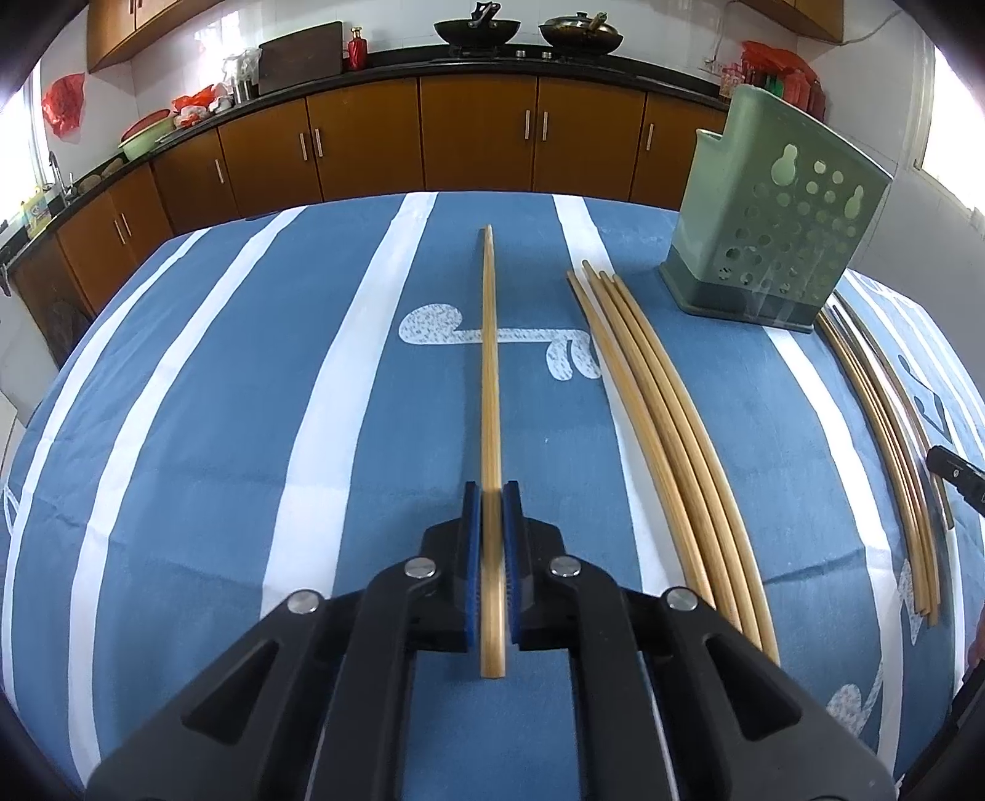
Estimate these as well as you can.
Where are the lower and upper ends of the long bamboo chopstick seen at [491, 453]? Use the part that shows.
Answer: [494, 678] and [488, 225]
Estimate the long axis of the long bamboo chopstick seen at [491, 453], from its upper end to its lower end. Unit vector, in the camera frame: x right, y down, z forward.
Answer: [0.01, 0.77, -0.63]
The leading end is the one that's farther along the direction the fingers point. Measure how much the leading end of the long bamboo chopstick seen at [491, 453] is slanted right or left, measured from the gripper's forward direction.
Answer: Left by 1 degree.
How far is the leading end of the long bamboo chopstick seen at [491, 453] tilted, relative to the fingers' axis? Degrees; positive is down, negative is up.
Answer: -36
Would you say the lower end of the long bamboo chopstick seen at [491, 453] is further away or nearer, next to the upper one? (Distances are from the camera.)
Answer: Nearer.
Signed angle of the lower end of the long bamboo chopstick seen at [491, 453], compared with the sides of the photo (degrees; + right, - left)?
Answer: 1
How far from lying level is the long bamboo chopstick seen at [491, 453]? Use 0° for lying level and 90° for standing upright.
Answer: 1 degree.
